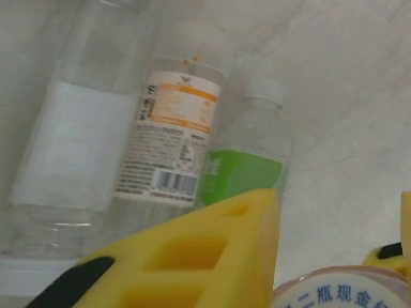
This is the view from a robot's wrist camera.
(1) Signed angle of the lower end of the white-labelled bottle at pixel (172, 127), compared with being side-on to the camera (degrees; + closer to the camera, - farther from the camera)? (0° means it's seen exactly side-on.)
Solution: 11
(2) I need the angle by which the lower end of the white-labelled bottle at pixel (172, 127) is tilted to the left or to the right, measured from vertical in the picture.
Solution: Left by 13°
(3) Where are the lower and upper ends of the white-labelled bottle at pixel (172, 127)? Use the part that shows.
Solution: (146, 246) and (196, 20)
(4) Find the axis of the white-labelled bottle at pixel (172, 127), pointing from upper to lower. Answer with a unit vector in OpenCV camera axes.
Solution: (-0.15, 0.98, -0.13)
